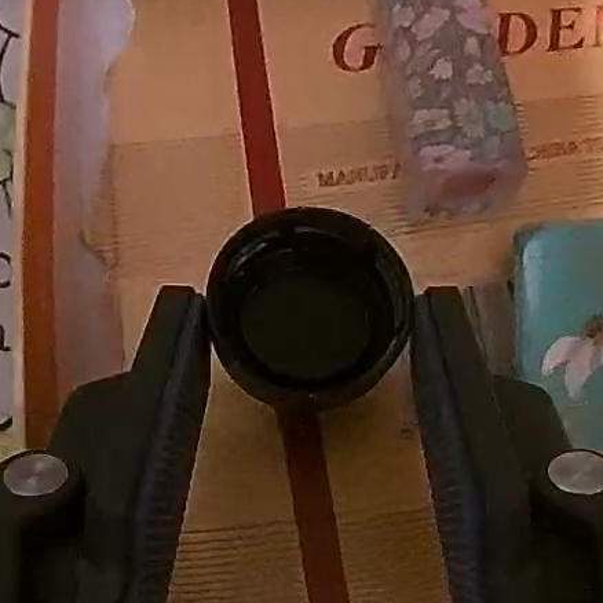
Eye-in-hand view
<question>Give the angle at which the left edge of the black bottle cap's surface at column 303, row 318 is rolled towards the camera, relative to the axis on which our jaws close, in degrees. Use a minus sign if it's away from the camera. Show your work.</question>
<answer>Normal (right, down, forward): [-0.03, -0.07, -1.00]
Line between the fingertips: [1.00, 0.01, 0.00]
Result: -2</answer>
